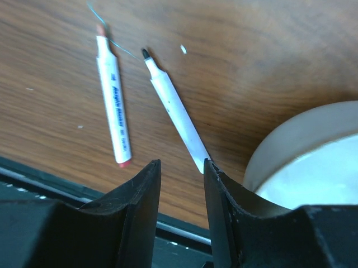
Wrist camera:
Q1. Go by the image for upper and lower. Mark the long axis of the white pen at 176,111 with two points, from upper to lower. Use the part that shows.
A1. 143,48 and 208,170

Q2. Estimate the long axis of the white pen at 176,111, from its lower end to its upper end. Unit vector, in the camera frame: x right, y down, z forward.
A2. [-0.45, -0.81, -0.38]

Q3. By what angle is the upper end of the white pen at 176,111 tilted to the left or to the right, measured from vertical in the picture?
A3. left by 28 degrees

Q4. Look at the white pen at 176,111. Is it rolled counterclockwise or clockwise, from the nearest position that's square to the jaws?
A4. CCW

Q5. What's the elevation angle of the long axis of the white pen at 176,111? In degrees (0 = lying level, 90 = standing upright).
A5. 0 degrees

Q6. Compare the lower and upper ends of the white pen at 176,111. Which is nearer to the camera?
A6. upper

